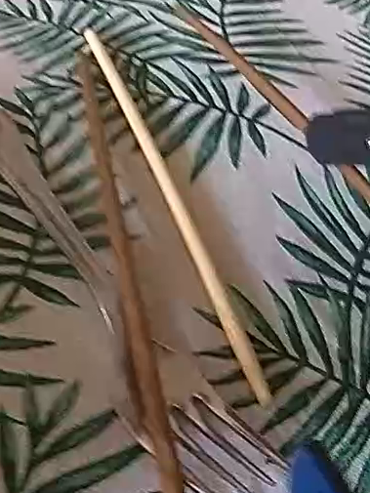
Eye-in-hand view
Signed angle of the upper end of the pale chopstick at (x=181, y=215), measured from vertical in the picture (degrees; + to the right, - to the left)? -25
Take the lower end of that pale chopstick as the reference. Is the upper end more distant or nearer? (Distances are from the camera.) More distant.
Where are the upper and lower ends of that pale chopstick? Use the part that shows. (x=88, y=28) and (x=267, y=405)
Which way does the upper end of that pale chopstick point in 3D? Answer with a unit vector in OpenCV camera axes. [-0.35, -0.77, 0.54]
